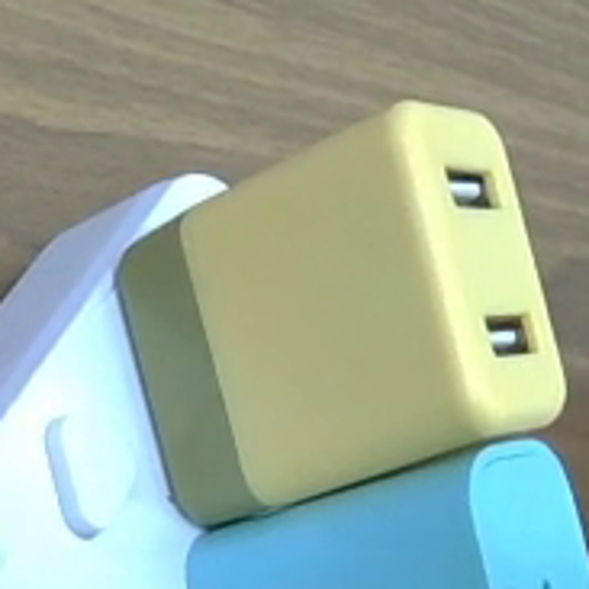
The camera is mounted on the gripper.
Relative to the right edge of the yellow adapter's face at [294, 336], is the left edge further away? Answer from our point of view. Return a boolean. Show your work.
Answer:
Normal (right, down, forward): x=-0.42, y=-0.04, z=-0.91
Result: true
